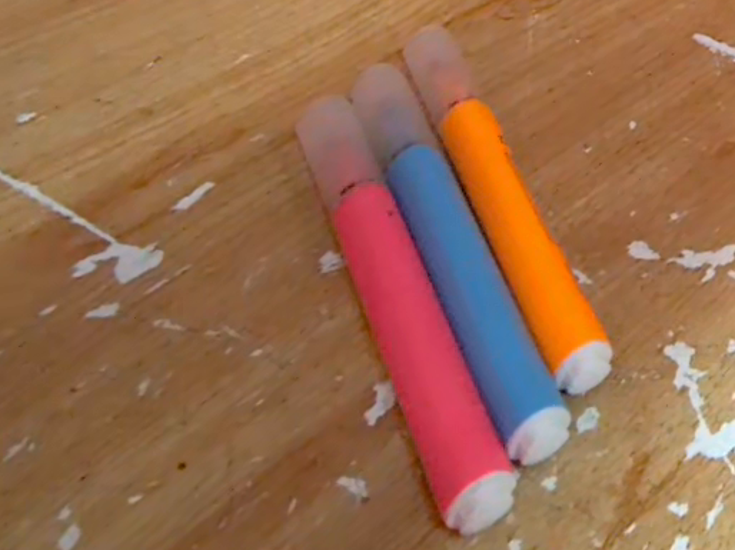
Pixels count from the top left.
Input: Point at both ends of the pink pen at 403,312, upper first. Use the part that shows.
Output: 319,104 and 489,526
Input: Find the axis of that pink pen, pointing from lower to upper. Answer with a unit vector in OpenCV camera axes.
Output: [-0.32, -0.74, 0.58]
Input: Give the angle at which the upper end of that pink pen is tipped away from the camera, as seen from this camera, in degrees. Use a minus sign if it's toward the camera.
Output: 35
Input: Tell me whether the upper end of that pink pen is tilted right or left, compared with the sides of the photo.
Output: Left
